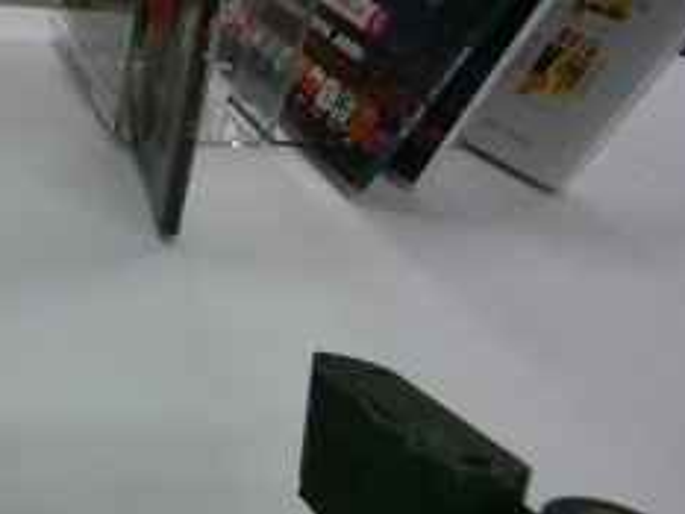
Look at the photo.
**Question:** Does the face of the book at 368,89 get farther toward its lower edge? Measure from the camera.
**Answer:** No.

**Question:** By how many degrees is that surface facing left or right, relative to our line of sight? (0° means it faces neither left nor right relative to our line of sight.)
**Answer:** 44 degrees left.

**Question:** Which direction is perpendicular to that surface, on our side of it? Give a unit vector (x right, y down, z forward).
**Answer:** x=-0.65, y=-0.22, z=-0.73

